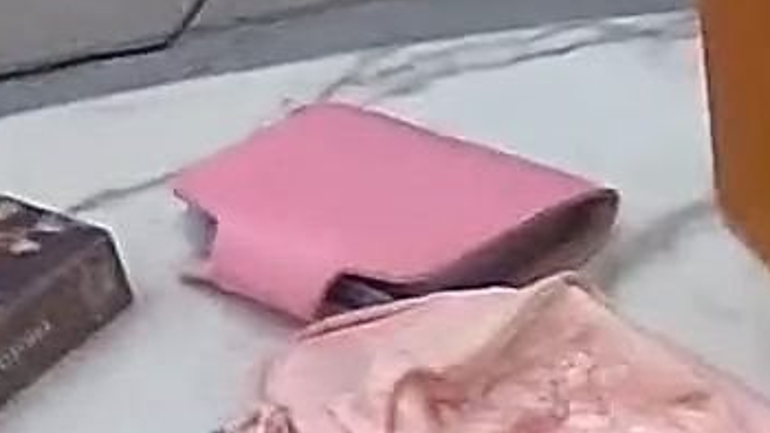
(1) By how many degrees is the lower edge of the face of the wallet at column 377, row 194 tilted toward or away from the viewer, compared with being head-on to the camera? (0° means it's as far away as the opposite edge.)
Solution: 62 degrees toward
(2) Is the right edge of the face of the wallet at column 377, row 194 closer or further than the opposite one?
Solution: closer
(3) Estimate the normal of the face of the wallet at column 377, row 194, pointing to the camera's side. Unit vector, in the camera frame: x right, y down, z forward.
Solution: [-0.14, -0.87, -0.47]
